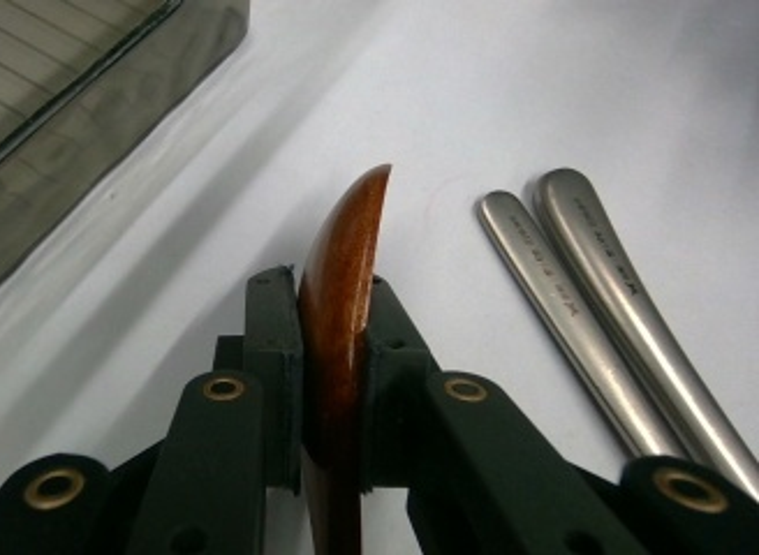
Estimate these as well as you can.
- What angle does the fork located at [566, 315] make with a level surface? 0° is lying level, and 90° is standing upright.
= 0°.
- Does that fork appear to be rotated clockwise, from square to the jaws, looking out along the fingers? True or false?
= False.
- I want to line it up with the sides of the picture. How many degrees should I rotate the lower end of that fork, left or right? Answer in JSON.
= {"turn": "left", "degrees": 33}
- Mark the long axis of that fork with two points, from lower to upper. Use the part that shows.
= [660, 460] and [486, 194]
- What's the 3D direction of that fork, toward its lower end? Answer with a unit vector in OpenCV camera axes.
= (0.44, 0.86, -0.28)
